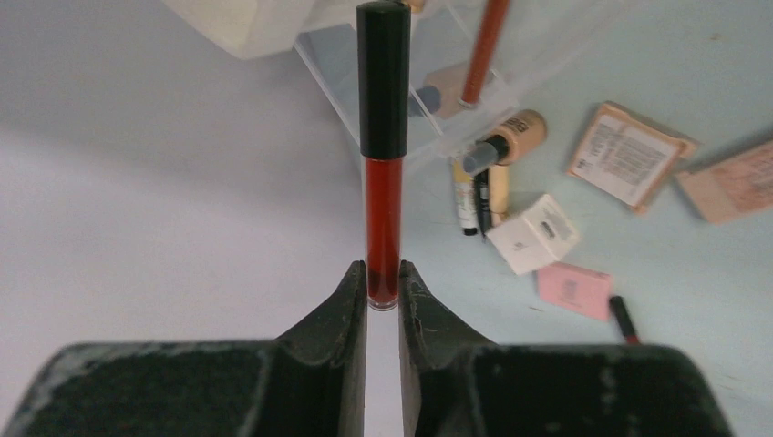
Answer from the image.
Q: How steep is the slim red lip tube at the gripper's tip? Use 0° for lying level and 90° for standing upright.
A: 3°.
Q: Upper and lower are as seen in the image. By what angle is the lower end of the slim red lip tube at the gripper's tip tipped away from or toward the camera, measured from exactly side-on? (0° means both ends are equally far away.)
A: 32° away from the camera.
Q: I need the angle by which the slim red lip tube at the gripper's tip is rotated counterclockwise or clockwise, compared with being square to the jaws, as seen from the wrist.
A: 0°.
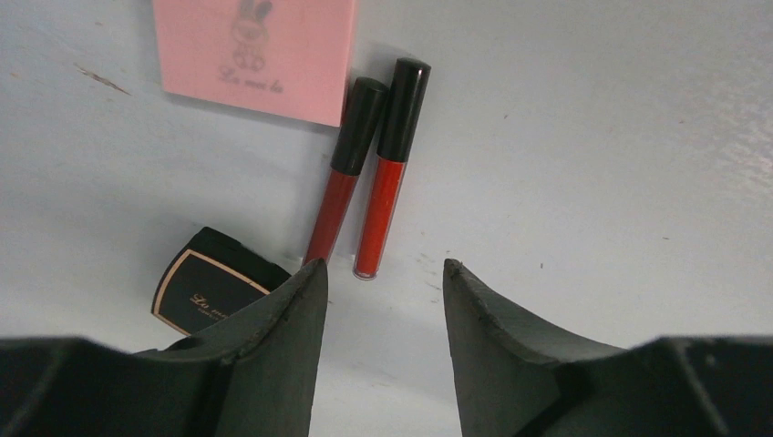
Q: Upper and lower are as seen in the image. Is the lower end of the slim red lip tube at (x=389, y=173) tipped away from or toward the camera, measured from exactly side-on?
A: Away from the camera.
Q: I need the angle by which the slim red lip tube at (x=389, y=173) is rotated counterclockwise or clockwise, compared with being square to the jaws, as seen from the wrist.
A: 12° clockwise.
